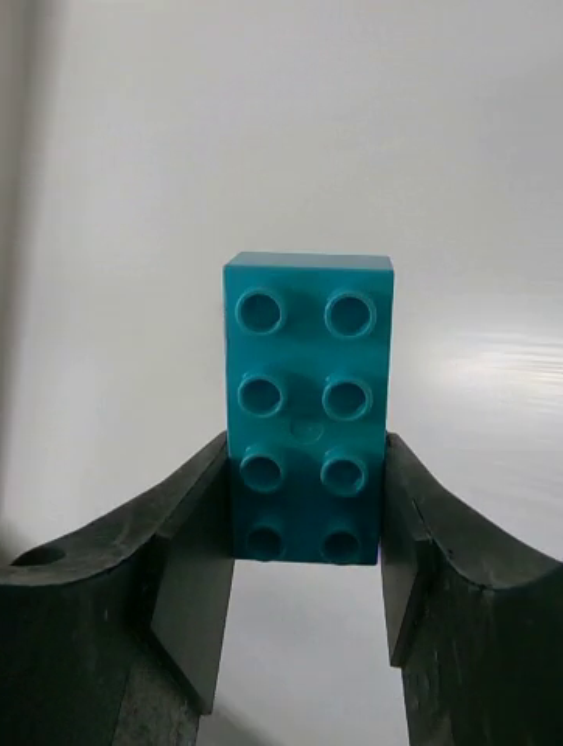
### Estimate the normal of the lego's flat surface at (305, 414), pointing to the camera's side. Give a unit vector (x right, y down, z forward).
(-0.14, 0.27, -0.95)

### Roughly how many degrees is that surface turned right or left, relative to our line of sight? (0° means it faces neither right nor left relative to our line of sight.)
6° left

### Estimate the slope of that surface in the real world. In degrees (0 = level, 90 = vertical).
40°

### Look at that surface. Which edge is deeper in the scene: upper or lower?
the lower edge

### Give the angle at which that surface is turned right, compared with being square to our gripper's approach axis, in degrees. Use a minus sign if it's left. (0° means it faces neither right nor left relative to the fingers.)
-3

